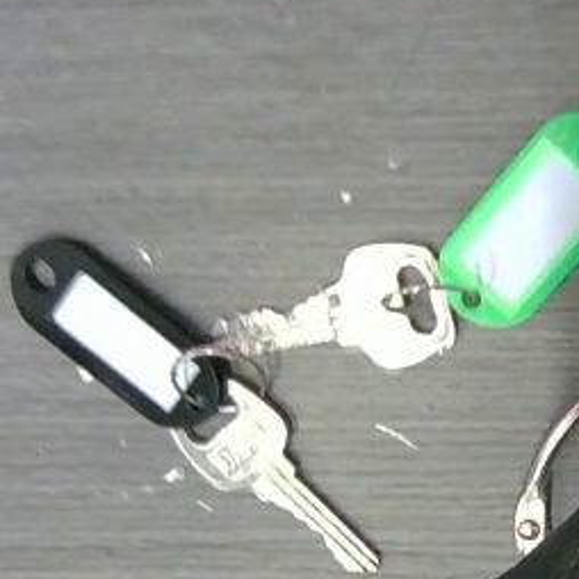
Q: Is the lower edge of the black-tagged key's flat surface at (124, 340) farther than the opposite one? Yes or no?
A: yes
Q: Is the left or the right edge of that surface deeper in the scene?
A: the left edge
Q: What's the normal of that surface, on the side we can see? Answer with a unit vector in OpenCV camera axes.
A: x=-0.48, y=0.18, z=-0.86
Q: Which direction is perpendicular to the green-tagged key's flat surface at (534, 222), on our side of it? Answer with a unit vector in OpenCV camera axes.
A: x=-0.42, y=0.18, z=-0.89
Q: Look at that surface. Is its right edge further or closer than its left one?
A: closer
